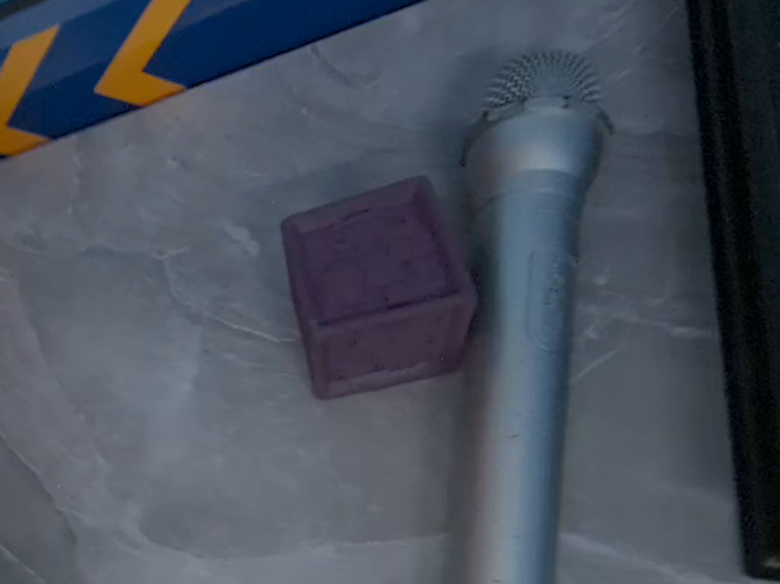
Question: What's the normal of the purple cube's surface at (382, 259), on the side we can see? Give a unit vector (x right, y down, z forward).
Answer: x=0.02, y=-0.50, z=-0.87

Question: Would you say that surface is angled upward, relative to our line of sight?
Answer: Yes.

